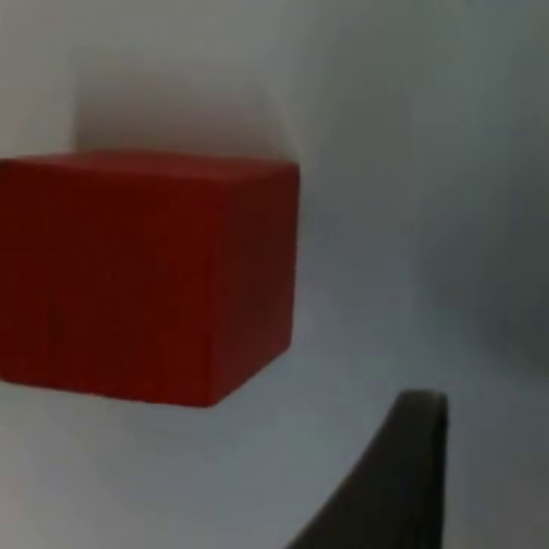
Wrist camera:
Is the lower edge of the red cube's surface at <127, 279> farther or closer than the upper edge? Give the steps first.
Normal (right, down, forward): (-0.35, 0.15, -0.93)
Result: Farther

